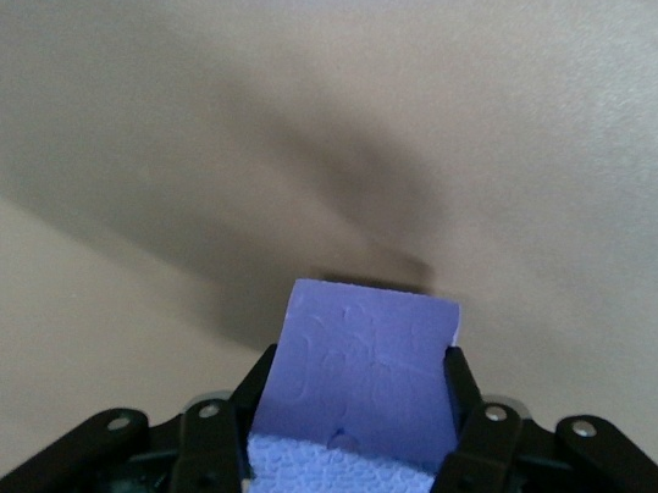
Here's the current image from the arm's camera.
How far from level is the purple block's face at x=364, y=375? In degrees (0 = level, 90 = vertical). 83°
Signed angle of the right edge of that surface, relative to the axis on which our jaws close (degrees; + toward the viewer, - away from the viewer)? -9
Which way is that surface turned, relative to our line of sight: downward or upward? Upward
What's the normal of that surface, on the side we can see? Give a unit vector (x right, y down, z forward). [0.06, -0.76, -0.65]
